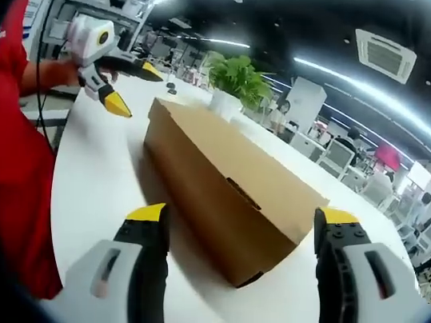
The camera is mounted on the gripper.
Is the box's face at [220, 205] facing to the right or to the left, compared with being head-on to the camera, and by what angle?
48° left

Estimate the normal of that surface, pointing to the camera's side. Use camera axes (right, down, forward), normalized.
(-0.74, 0.02, -0.67)

